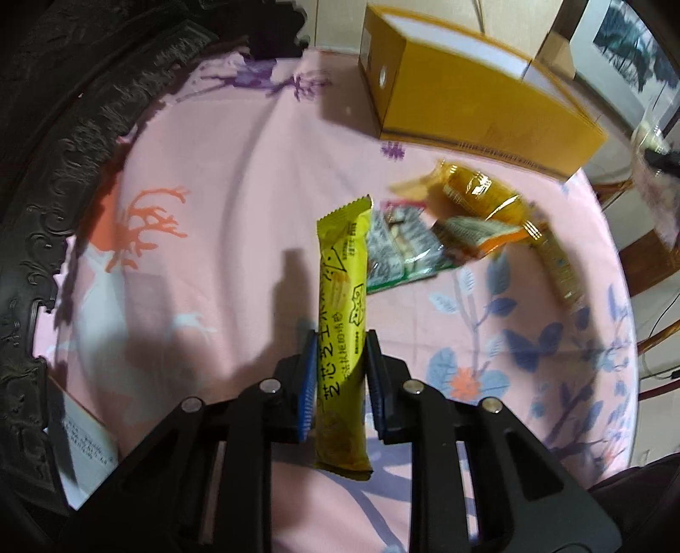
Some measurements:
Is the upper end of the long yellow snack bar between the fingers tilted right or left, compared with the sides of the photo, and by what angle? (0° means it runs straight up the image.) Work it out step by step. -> Ends: upper <344, 196>; lower <339, 480>
Result: 1° right
